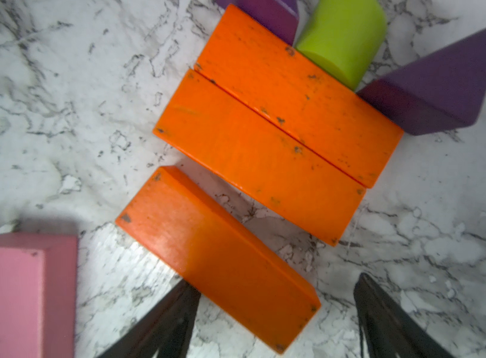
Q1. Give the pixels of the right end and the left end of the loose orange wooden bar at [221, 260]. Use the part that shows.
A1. [307, 334] and [137, 187]

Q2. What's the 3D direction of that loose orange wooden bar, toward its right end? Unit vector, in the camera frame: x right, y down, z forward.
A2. (0.75, 0.66, -0.04)

